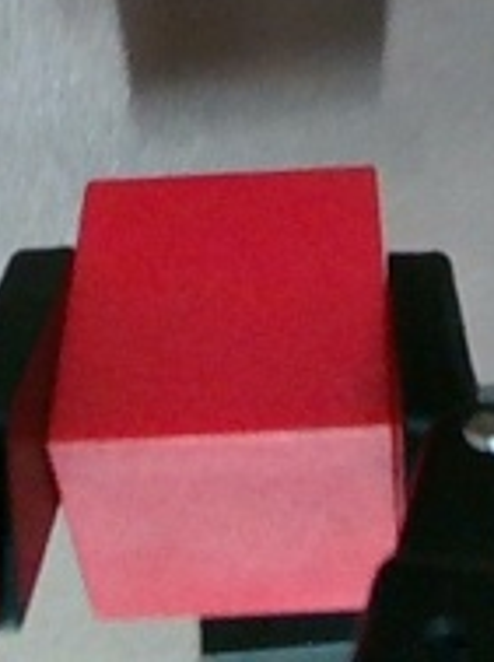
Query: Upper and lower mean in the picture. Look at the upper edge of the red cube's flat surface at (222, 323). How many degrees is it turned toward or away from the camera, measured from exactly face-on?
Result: 38° away
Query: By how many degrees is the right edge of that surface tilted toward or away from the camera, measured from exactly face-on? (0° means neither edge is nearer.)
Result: 7° toward
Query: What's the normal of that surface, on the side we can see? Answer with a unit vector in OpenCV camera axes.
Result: [-0.08, -0.62, -0.78]
